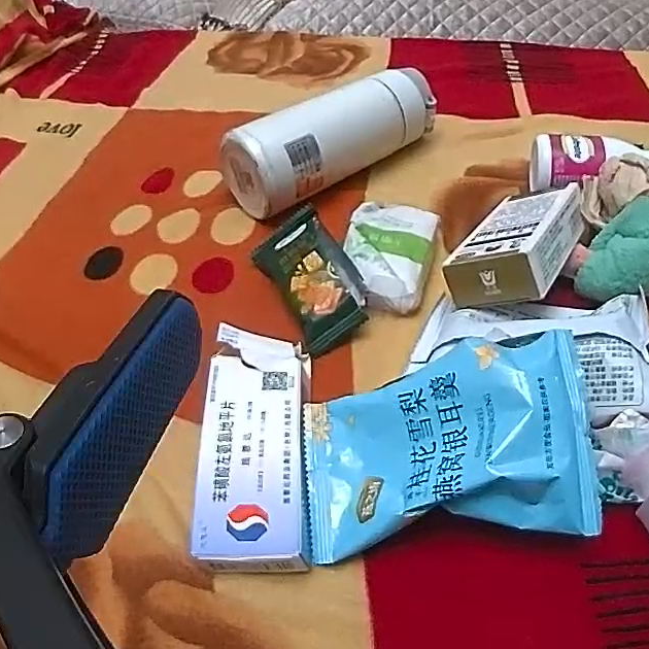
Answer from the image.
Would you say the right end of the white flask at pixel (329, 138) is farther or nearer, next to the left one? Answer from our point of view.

Farther.

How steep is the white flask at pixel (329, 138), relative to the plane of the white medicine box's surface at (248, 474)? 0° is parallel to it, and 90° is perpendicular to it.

1 degree.

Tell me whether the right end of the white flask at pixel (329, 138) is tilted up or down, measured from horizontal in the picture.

Up.

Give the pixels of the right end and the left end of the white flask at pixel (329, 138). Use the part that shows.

(431, 90) and (227, 187)

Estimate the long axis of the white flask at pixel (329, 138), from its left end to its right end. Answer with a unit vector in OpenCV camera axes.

(0.75, -0.52, 0.41)

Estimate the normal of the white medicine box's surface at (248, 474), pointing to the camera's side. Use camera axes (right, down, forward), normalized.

(-0.12, -0.69, -0.71)

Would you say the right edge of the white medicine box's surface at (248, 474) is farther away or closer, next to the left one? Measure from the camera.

Closer.

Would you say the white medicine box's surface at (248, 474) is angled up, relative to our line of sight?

Yes.

